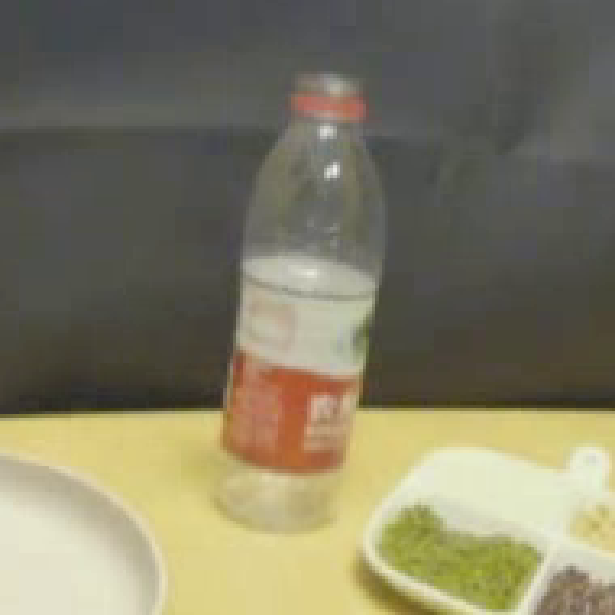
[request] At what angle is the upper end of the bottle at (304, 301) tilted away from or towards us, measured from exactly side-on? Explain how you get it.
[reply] Ends: upper (326, 74); lower (269, 529)
Axis, lower to upper (right, down, forward): (0.13, -0.98, -0.12)
Result: 7 deg towards
